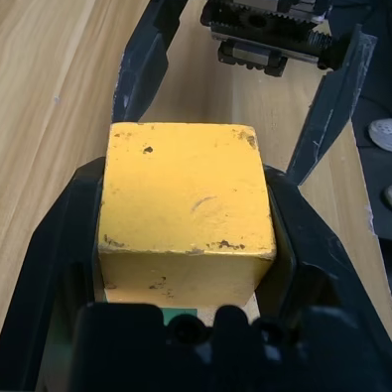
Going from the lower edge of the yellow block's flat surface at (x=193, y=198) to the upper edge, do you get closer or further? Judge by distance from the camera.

Further

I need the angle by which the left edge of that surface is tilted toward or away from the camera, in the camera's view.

5° toward

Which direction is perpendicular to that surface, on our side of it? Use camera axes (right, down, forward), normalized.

(0.08, -0.54, -0.84)

